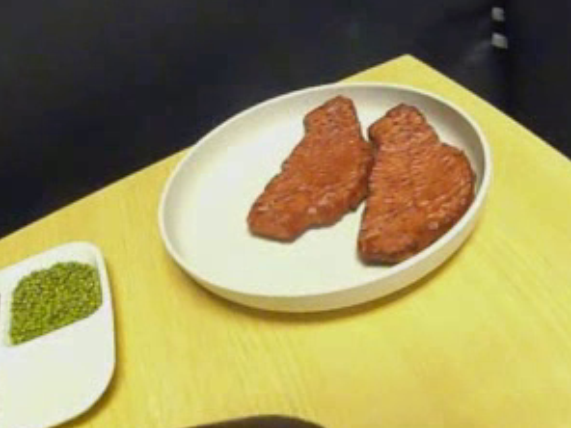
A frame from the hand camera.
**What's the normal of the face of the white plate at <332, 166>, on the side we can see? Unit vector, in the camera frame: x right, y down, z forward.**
x=-0.37, y=-0.68, z=-0.64

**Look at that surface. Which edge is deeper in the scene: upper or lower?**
upper

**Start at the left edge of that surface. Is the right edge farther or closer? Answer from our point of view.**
closer

